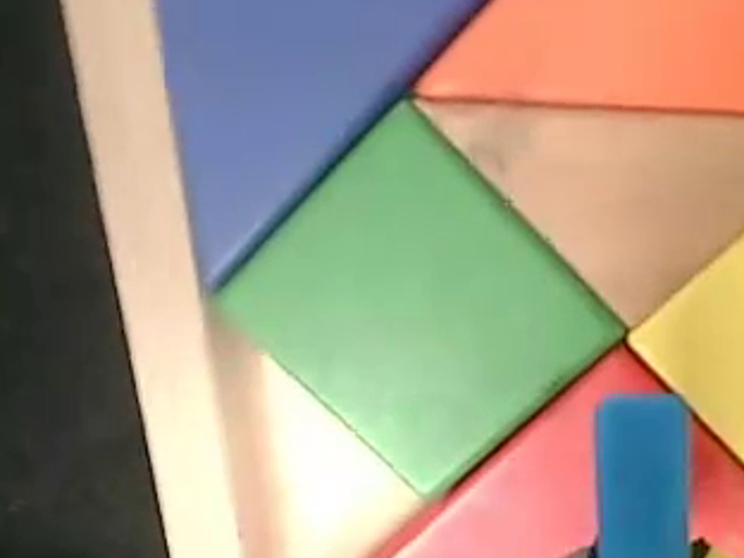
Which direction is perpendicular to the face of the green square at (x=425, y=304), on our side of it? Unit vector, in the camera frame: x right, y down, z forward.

(-0.30, 0.29, -0.91)

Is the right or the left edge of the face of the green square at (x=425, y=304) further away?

left

